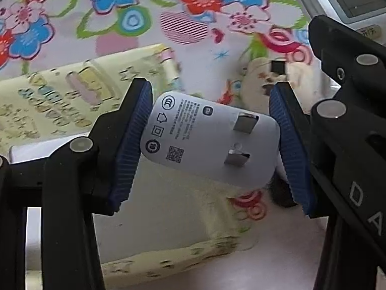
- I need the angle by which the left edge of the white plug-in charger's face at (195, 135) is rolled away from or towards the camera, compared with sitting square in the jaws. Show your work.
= Normal (right, down, forward): [-0.04, -0.19, -0.98]
Line between the fingertips: [1.00, 0.01, -0.03]
Result: away from the camera by 1°
